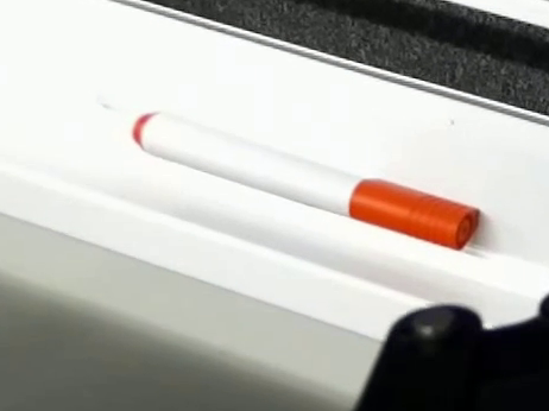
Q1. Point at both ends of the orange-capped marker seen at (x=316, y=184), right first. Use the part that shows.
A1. (x=474, y=233) and (x=132, y=126)

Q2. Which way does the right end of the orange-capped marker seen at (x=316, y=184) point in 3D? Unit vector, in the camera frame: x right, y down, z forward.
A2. x=0.77, y=0.28, z=-0.57

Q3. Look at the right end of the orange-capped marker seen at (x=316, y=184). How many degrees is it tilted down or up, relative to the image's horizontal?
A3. down by 17°

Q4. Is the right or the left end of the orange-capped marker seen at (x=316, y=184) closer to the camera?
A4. the right end

